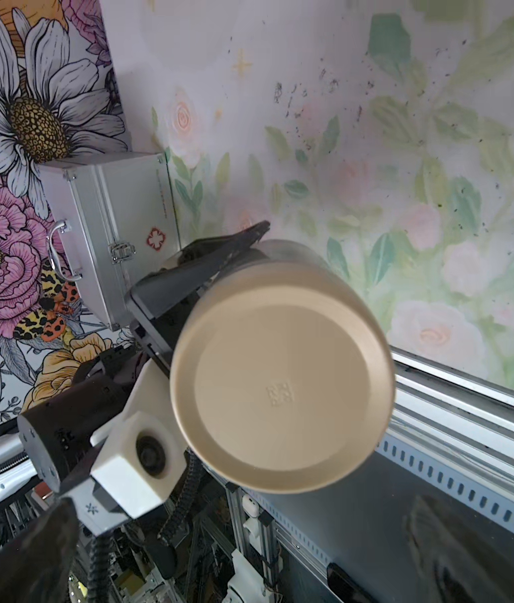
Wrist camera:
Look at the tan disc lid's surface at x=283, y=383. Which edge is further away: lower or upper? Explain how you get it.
Normal (right, down, forward): x=-0.03, y=0.23, z=-0.97
Result: the lower edge

